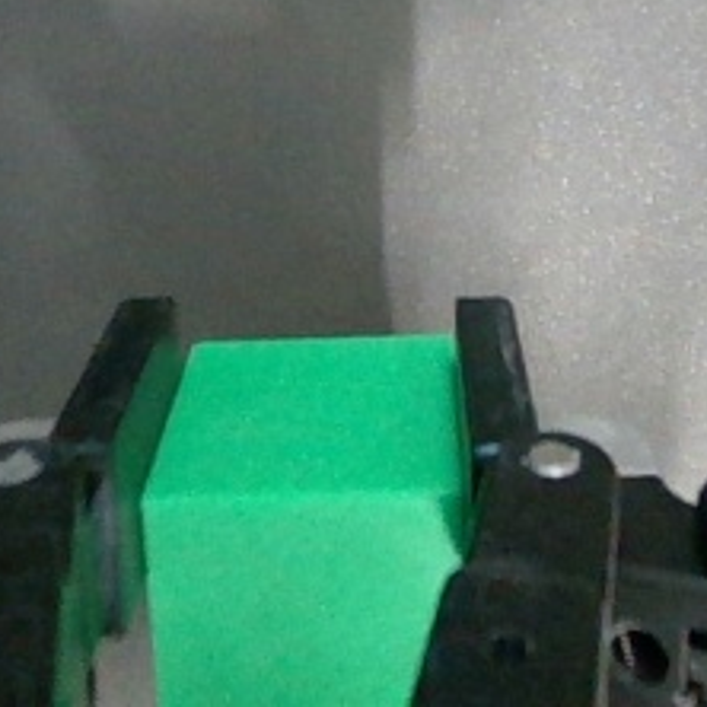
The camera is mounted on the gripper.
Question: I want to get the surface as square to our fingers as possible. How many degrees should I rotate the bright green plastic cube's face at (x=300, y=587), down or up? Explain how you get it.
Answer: Normal (right, down, forward): (-0.03, 0.49, -0.87)
Fingers: (0.03, -0.39, 0.92)
Result: turn it 7 deg up

